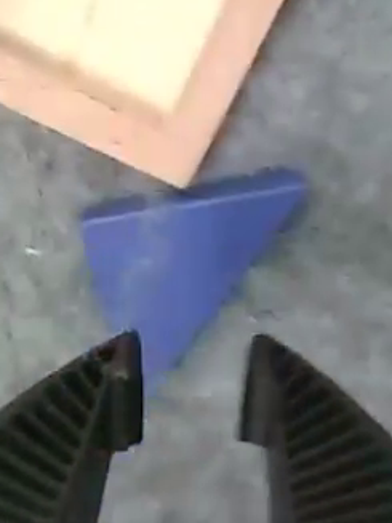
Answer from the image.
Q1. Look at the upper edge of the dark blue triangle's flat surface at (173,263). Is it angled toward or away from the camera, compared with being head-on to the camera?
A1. toward

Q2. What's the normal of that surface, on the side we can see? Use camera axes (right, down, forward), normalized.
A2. (0.02, 0.41, -0.91)

